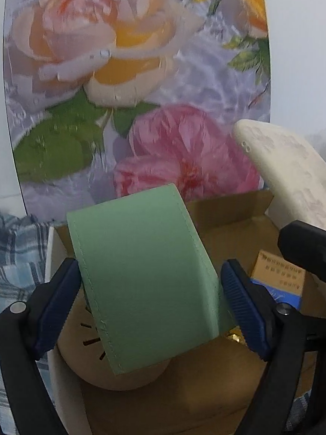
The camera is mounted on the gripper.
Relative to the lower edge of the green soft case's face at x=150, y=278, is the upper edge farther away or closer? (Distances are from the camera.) farther away
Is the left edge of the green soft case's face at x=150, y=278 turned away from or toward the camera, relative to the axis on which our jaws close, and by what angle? toward by 3 degrees
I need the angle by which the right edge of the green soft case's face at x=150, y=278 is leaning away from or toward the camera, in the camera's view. away by 4 degrees
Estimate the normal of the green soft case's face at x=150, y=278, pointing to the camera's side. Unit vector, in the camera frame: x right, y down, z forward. [0.11, -0.45, -0.89]
